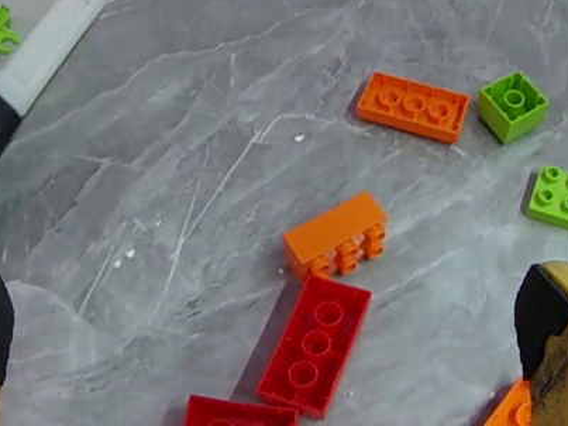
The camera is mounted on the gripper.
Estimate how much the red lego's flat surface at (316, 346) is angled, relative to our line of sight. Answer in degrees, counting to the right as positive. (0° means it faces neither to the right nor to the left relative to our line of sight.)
-3
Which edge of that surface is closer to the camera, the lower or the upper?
lower
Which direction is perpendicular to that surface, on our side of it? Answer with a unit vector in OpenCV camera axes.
(-0.10, -0.51, -0.85)
